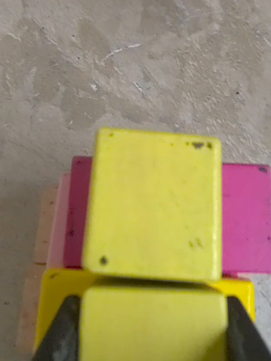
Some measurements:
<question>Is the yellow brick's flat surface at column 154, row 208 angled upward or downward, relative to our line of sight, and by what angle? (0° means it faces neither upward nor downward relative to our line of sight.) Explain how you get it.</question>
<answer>Normal (right, down, forward): [0.01, -0.16, -0.99]
Result: 6° upward</answer>
